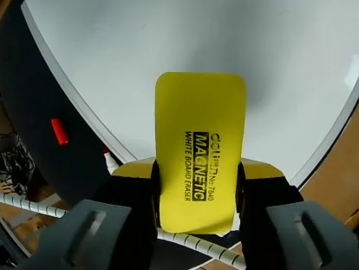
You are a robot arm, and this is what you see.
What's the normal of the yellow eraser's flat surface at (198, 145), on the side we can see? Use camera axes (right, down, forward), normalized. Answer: x=-0.09, y=0.16, z=-0.98
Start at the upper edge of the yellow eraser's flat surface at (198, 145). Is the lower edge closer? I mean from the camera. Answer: No
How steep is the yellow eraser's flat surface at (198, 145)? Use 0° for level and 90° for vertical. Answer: 4 deg
